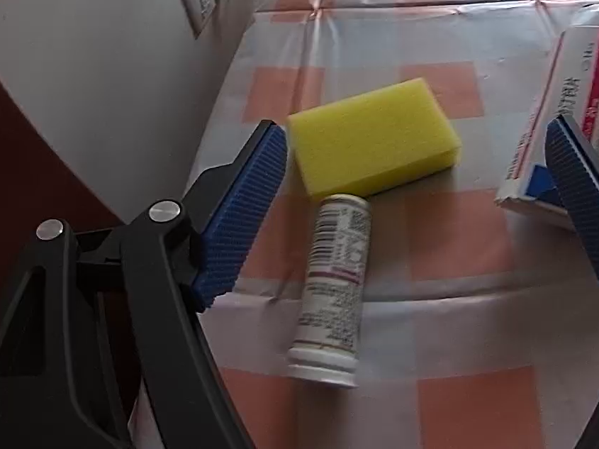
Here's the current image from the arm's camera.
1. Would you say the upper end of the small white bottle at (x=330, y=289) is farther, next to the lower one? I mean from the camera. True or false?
True
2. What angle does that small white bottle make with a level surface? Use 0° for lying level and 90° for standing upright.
1°
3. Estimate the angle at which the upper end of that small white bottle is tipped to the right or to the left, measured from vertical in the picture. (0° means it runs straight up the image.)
Right by 7°
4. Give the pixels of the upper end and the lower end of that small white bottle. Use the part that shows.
(x=343, y=193) and (x=320, y=384)
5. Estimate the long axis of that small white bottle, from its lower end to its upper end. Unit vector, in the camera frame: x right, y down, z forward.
(0.19, -0.90, 0.39)
